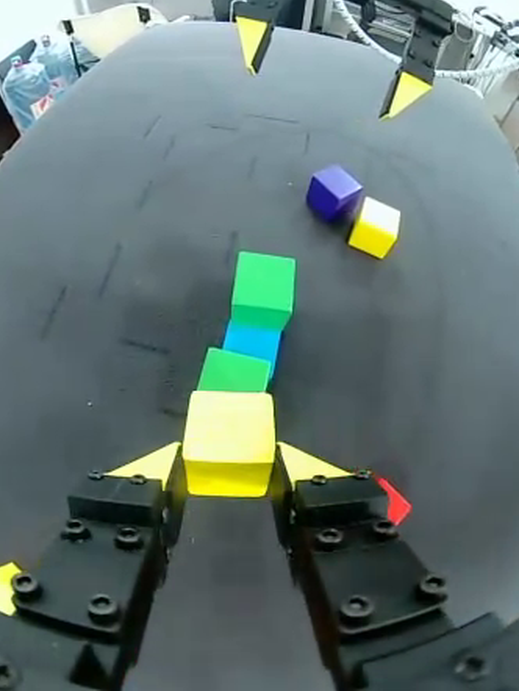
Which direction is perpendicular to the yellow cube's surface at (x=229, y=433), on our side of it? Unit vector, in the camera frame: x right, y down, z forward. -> (0.09, -0.74, -0.67)
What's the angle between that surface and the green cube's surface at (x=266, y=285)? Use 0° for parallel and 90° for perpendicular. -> 31°
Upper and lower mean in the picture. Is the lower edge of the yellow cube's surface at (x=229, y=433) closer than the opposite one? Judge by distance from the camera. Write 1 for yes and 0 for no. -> 1
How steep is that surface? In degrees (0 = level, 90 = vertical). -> 31°
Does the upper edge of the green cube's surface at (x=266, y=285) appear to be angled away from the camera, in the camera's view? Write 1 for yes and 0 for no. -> 1
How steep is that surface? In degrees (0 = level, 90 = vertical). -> 0°
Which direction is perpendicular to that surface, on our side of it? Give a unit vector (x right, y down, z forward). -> (0.09, -0.29, -0.95)
